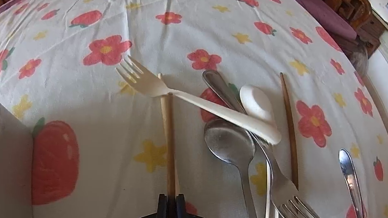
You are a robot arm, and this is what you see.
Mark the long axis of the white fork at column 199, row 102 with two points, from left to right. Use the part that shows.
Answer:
column 114, row 72 and column 280, row 139
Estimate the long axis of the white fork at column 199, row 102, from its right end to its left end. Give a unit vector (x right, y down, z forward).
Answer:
(-0.88, -0.37, 0.29)
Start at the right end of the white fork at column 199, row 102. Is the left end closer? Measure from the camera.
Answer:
Nope
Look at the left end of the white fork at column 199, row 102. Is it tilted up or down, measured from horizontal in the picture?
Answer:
Up
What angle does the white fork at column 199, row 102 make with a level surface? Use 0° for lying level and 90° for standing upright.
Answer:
9 deg
